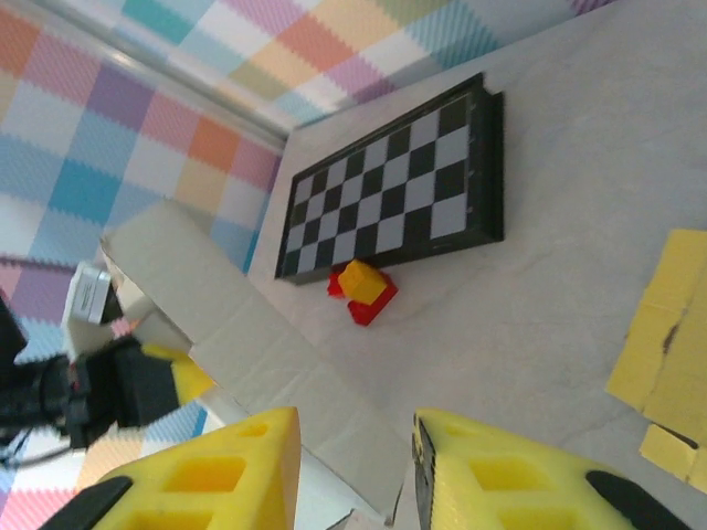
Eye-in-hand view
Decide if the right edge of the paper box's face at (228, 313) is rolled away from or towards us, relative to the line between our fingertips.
Away

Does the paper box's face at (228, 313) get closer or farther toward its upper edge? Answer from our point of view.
Farther

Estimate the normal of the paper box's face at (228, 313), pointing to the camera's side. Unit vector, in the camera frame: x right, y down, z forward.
(0.36, -0.30, -0.88)

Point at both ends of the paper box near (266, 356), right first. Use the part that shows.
(409, 493) and (124, 219)

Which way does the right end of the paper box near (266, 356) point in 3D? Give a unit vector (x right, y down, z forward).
(0.71, 0.70, 0.07)

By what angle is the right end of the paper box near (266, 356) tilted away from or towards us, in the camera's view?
Away by 5°

